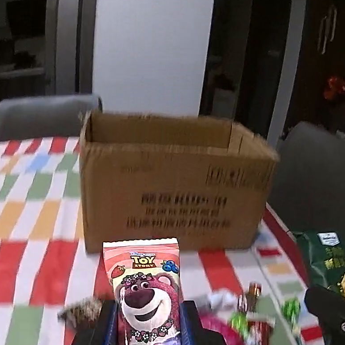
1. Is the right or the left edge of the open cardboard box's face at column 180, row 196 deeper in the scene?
the right edge
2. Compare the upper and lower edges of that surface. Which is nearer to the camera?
the upper edge
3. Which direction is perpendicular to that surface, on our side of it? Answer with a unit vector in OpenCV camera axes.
[0.18, 0.46, -0.87]
